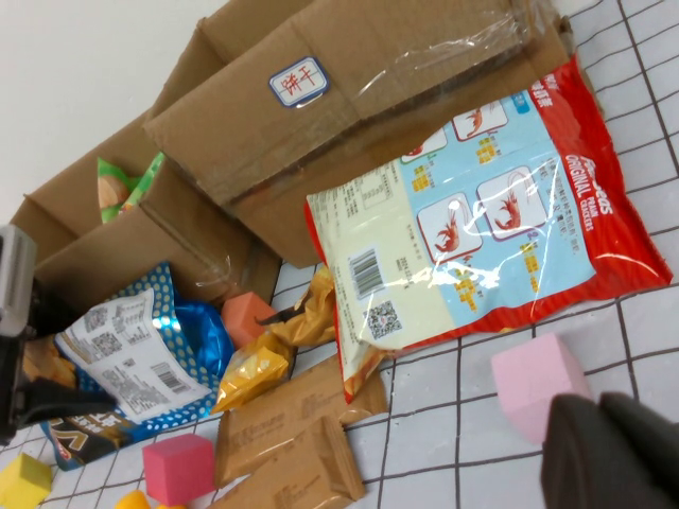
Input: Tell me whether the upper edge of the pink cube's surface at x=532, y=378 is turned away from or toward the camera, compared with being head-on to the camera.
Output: Away
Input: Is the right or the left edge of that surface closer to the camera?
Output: Right
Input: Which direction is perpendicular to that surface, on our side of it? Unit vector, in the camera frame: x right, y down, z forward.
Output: (-0.56, -0.62, -0.56)
